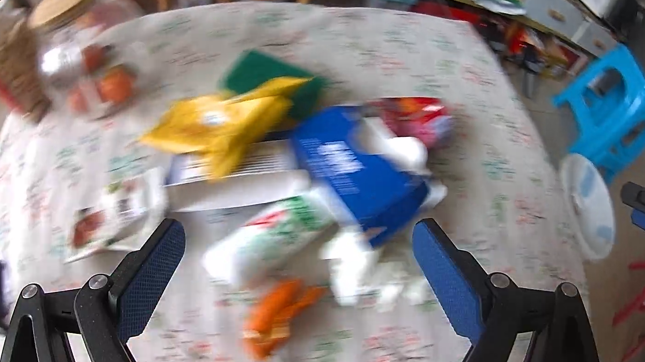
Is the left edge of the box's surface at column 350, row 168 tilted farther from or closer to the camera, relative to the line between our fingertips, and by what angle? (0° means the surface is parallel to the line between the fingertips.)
7 deg farther from the camera
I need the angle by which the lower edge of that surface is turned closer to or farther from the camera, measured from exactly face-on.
31 deg closer to the camera
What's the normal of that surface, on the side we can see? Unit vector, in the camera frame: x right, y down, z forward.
(-0.04, -0.48, -0.88)
